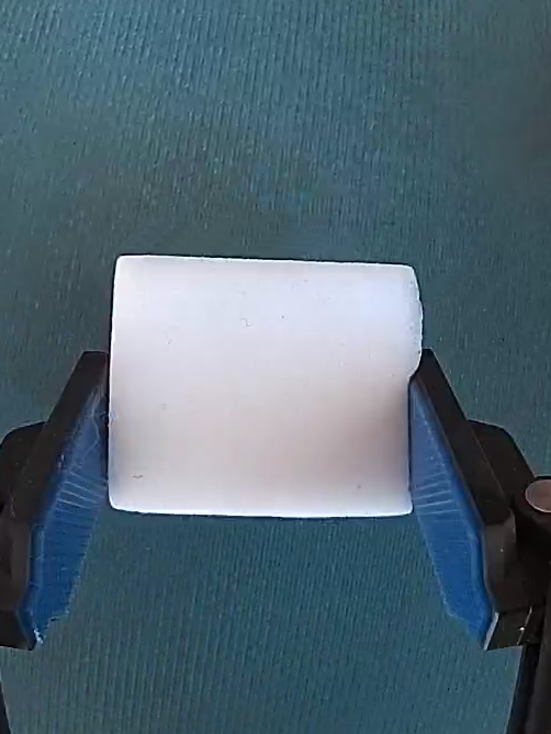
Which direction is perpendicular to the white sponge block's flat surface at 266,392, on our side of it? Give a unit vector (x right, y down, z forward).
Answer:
x=0.11, y=0.02, z=-0.99
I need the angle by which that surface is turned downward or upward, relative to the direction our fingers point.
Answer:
up by 29°
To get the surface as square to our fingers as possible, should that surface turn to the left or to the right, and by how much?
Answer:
turn it left by 5°
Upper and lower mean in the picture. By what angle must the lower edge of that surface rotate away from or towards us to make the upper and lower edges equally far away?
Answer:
turn it towards us by 3°
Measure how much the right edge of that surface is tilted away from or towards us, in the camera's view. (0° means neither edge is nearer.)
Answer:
away by 6°
